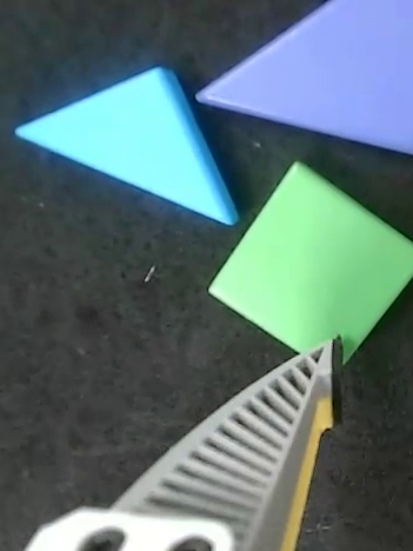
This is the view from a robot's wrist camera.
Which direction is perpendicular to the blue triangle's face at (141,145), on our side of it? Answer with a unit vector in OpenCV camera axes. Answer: [-0.28, 0.31, -0.91]
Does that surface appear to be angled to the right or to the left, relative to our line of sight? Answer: To the left
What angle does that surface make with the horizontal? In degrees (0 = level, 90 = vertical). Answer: 1 deg
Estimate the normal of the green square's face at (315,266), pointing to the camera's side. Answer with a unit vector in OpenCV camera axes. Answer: [-0.27, 0.29, -0.92]
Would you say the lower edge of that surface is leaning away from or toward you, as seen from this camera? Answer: Away from me
